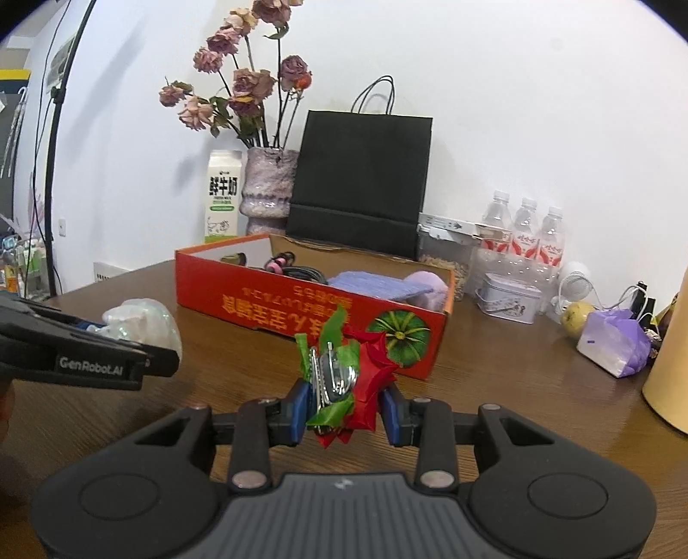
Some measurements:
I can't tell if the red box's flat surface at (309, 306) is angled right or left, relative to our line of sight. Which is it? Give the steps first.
Normal (right, down, forward): (-0.34, 0.26, -0.90)
Result: left
